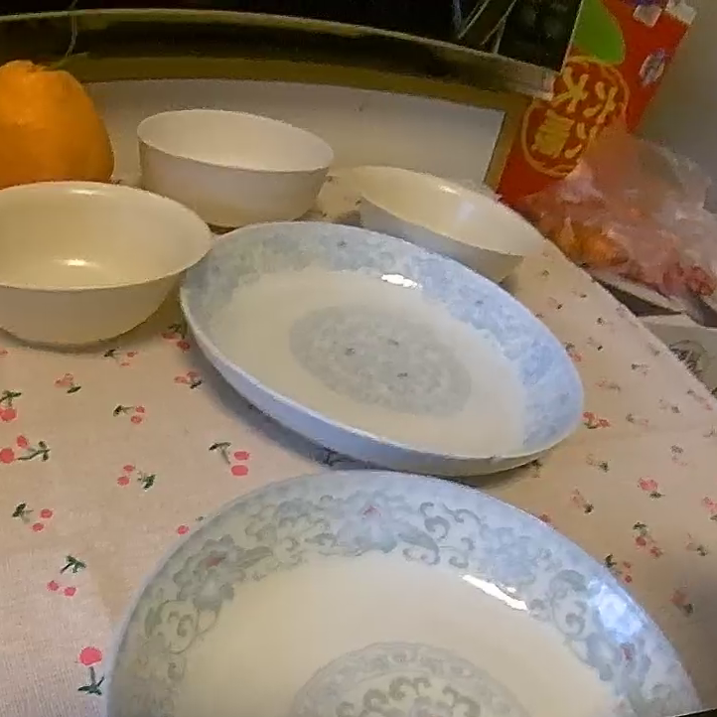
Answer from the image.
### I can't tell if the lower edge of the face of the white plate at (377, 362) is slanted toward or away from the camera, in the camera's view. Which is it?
toward

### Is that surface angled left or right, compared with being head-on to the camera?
right

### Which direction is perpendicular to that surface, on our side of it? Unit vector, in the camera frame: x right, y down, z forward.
[0.29, -0.76, -0.58]

